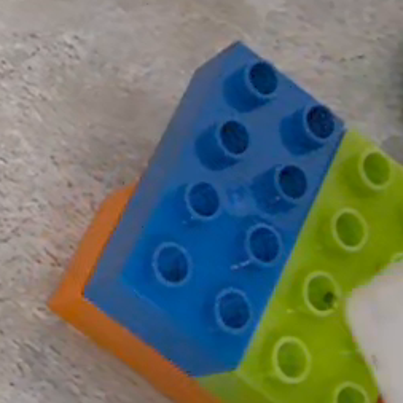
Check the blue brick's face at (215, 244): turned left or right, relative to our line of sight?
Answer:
right
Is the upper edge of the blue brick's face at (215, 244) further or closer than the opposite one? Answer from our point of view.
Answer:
further
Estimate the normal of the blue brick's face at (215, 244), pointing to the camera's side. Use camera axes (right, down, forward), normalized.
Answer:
[0.41, -0.19, -0.89]
